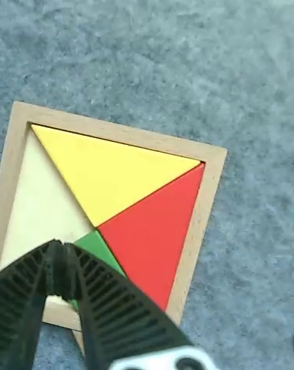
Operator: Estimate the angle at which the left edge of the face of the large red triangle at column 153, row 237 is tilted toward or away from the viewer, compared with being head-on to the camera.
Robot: 7° toward the viewer
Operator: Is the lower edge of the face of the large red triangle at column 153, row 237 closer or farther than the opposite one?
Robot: farther
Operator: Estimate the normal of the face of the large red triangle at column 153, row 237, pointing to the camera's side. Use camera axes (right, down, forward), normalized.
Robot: (0.11, 0.10, -0.99)
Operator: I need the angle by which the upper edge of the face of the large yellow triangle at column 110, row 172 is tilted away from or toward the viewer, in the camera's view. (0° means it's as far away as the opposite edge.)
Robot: 2° toward the viewer
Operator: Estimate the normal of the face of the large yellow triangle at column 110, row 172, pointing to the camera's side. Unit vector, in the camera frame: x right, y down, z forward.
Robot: (0.09, 0.07, -0.99)
